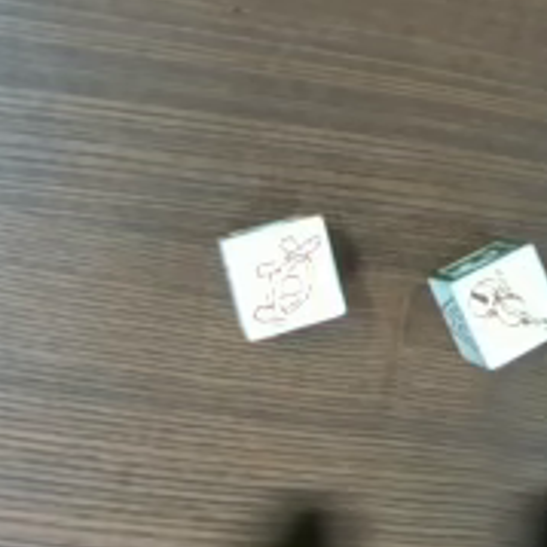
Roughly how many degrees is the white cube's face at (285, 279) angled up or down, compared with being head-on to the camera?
Down by 5°.
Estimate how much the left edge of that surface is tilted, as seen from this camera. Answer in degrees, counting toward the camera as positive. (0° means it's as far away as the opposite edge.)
5
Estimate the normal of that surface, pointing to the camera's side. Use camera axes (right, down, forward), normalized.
(0.08, 0.09, -0.99)
